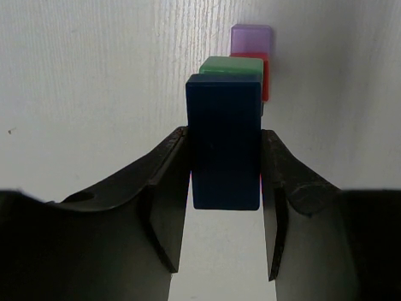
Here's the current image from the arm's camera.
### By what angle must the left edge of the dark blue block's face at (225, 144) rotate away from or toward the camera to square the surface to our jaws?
Turn it toward the camera by 1 deg.

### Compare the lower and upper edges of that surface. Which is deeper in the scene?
The lower edge.

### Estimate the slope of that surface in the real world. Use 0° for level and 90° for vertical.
4 deg.

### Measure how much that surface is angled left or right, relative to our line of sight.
Left by 4 deg.

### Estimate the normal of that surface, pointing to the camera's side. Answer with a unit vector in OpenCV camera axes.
[-0.13, 0.47, -0.87]

